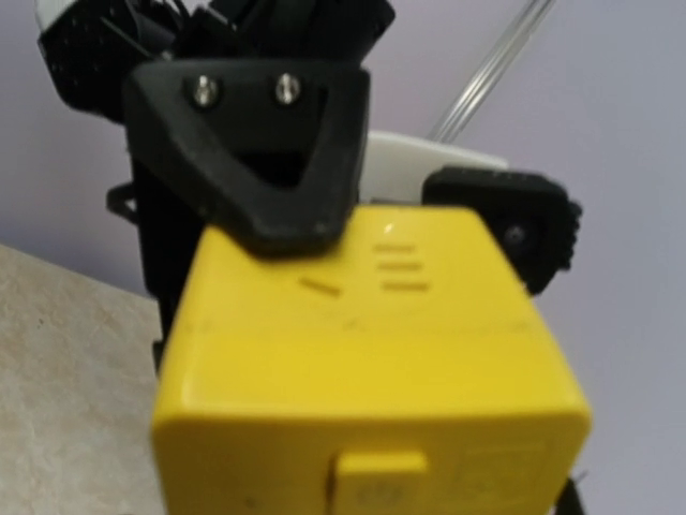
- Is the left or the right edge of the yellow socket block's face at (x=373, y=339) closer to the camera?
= the left edge
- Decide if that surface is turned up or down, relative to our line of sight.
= up
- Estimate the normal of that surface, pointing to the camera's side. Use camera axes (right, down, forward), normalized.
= x=0.10, y=-0.83, z=-0.55
